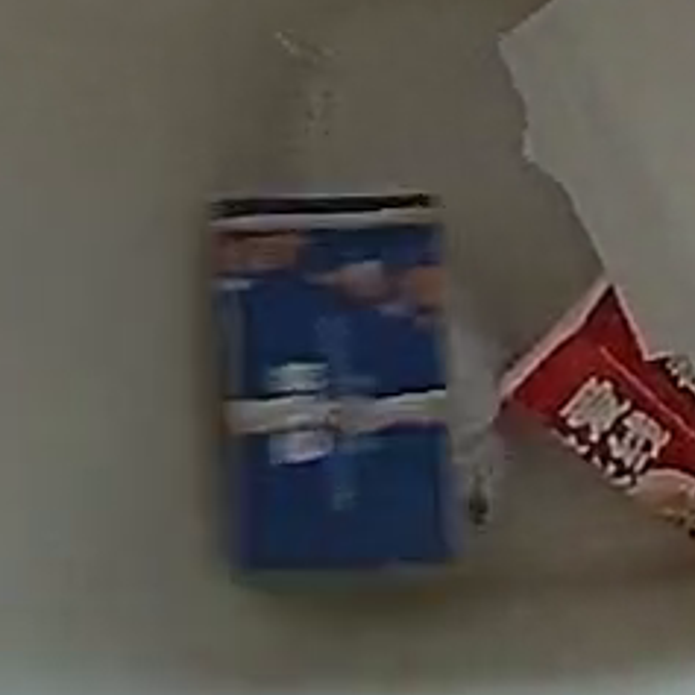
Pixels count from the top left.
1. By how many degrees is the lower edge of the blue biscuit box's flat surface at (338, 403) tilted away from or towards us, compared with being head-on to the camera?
Away by 2 degrees
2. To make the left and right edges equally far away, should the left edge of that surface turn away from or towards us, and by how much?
Turn it towards us by 10 degrees
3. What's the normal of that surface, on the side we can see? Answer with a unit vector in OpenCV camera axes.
x=-0.17, y=0.00, z=-0.98
